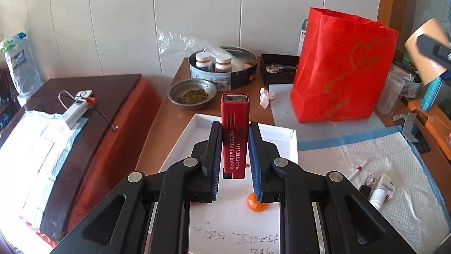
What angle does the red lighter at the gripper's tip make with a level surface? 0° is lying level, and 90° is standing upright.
75 degrees
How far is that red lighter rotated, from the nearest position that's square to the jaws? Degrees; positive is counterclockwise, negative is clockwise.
0
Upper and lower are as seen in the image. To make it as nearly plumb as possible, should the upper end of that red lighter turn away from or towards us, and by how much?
Turn it towards us by 15 degrees
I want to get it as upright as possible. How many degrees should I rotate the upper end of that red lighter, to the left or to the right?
Turn it to the right by 2 degrees
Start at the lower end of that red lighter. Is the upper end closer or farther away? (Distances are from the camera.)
Closer
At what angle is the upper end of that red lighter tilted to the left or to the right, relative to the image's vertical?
To the right by 1 degree
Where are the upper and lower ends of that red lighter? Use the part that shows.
235,93 and 234,179
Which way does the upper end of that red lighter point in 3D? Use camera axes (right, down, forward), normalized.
x=-0.01, y=-0.87, z=-0.49
